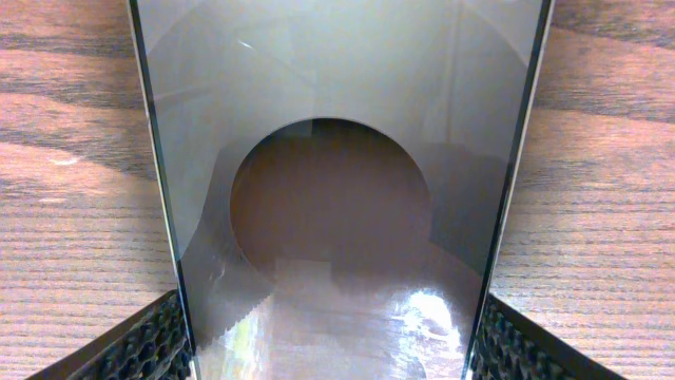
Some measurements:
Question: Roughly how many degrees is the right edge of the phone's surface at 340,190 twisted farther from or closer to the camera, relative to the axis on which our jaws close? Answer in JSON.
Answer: {"direction": "none", "degrees": 0}

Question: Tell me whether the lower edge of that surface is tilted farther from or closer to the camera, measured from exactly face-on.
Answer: farther

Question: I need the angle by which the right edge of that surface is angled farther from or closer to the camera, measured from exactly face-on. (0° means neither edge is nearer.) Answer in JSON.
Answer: {"direction": "none", "degrees": 0}

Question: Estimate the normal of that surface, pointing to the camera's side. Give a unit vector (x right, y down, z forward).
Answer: x=-0.01, y=0.35, z=-0.94

